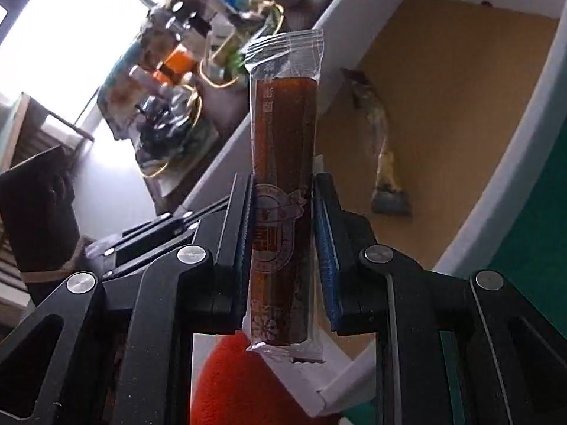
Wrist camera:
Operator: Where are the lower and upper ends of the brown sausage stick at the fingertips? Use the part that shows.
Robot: 275,347 and 289,28
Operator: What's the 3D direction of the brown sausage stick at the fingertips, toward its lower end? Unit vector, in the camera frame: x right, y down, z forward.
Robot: [-0.04, 1.00, 0.09]
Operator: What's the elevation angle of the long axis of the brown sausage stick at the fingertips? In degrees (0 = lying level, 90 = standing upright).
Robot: 20°
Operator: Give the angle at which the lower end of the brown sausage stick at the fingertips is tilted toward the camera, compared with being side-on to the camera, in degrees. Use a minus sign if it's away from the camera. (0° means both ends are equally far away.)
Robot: -1
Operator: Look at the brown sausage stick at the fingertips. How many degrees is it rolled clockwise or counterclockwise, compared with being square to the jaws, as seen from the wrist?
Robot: 3° clockwise
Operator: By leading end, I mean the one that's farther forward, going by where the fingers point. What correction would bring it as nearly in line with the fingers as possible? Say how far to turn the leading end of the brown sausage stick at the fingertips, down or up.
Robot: turn it 61° down
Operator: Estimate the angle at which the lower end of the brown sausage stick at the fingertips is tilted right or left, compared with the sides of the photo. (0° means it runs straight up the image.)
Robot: 2° left
